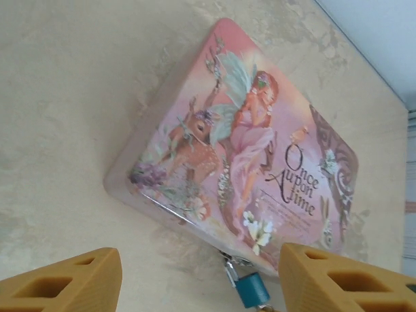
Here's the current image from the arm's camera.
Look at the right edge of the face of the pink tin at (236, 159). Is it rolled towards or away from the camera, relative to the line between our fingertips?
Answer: away
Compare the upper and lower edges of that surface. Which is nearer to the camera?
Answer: lower
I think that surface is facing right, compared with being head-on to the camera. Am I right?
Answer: yes
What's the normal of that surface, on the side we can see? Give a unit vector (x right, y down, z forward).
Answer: (0.58, -0.14, -0.80)
